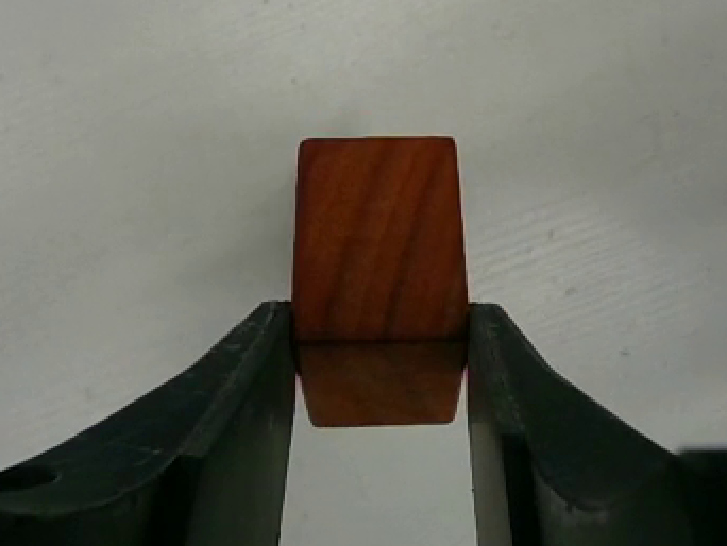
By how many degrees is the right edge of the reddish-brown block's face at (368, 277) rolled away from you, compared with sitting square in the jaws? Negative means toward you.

3

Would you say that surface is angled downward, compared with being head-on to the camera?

no

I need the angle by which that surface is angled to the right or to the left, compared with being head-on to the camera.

1° right

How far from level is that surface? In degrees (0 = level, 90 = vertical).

19°

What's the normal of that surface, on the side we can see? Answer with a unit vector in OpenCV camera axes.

(0.01, -0.19, -0.98)

